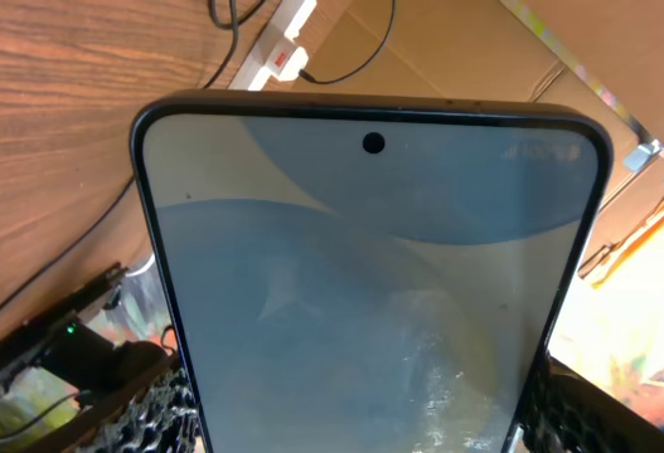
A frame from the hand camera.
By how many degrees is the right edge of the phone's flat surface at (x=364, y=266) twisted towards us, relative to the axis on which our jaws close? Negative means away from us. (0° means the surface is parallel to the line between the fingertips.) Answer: 0
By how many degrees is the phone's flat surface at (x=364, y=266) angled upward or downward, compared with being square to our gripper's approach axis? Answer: 0°.
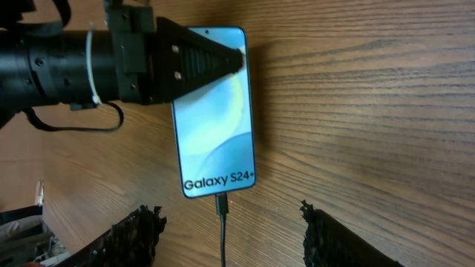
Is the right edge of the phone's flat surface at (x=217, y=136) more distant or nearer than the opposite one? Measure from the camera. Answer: More distant.
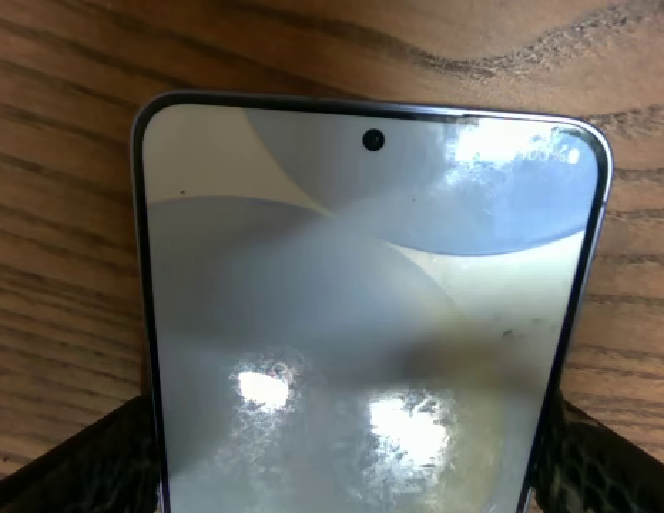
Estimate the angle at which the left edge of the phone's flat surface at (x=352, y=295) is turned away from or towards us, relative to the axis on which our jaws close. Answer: Away from us by 1°.
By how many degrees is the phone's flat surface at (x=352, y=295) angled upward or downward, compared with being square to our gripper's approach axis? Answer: Upward by 9°.
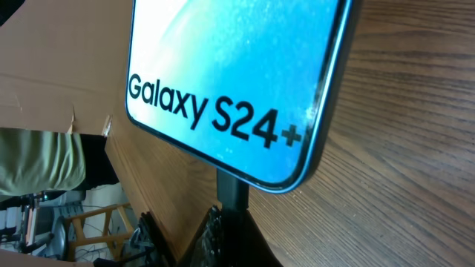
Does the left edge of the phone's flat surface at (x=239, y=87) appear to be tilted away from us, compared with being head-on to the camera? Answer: Yes.
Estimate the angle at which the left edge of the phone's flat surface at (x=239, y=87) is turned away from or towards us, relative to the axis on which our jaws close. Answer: Away from us by 38°.
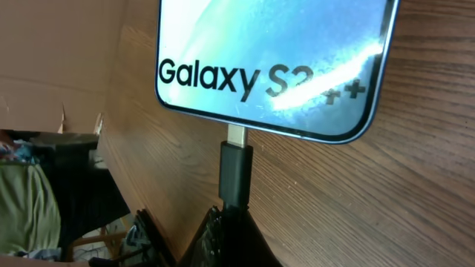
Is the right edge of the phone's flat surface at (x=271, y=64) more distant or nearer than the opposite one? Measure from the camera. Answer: Nearer.
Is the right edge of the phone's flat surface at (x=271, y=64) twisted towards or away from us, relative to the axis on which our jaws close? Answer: Towards us.
